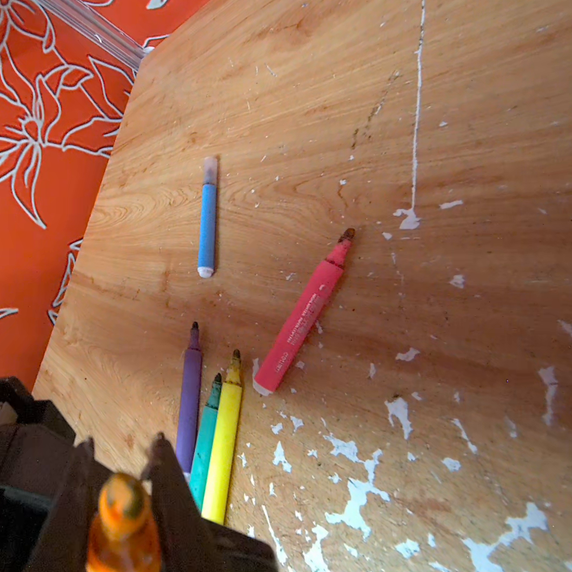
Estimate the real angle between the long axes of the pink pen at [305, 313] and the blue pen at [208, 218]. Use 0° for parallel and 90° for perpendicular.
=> 39 degrees
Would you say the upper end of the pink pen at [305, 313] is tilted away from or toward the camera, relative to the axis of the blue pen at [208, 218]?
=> toward the camera
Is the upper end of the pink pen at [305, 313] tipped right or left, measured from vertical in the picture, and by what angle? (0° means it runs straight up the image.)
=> 29 degrees right
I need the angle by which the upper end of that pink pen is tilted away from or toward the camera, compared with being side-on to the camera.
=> 3 degrees toward the camera
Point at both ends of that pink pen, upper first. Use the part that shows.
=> [352, 229] and [260, 393]
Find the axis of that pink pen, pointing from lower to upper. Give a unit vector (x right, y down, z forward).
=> [0.48, -0.88, -0.02]
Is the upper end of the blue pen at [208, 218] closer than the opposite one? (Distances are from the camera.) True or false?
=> false
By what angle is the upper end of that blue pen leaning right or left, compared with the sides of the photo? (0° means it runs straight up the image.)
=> 3 degrees right
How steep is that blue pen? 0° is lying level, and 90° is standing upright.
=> 1 degree
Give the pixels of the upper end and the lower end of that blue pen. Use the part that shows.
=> [211, 157] and [205, 277]
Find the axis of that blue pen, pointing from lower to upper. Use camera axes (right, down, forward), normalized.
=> [-0.03, -0.92, 0.39]
